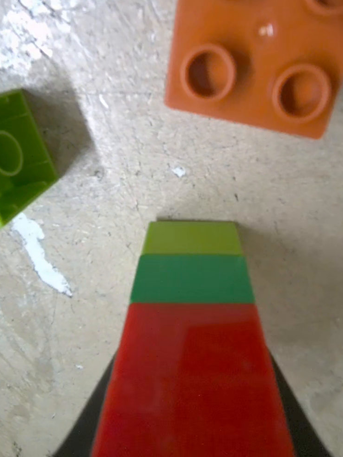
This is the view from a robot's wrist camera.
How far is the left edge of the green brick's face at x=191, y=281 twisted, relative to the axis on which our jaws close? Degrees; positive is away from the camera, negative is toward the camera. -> 0
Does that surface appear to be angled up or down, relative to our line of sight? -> Up
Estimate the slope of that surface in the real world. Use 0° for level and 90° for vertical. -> 89°
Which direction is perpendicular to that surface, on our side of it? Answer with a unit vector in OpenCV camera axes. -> x=-0.02, y=-0.84, z=-0.54
